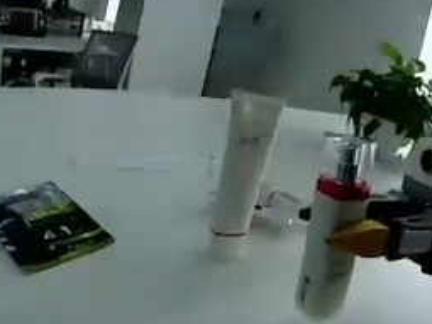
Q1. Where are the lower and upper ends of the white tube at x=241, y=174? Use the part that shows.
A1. x=222, y=254 and x=260, y=94

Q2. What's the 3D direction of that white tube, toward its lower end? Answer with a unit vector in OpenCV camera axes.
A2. (-0.20, 0.93, 0.31)

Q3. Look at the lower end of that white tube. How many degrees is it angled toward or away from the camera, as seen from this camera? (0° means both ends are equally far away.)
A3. Away from the camera by 20 degrees.

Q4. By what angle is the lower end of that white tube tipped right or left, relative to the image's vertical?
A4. Left by 13 degrees.

